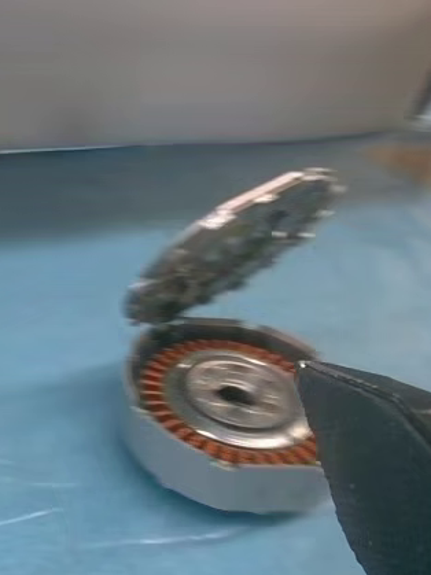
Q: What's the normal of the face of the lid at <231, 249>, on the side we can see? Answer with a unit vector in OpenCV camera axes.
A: x=0.48, y=0.71, z=-0.52
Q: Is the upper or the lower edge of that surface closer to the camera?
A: the upper edge
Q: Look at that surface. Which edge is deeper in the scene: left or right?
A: the right edge
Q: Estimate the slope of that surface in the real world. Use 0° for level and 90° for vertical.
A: 73 degrees
